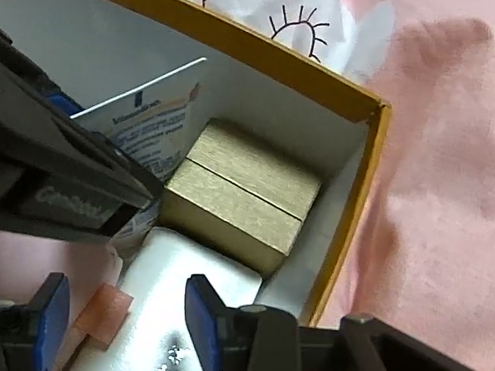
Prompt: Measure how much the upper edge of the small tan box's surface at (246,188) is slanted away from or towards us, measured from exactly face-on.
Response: away by 26°

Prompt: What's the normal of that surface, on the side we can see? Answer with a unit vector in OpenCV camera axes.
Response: (0.17, -0.43, -0.88)

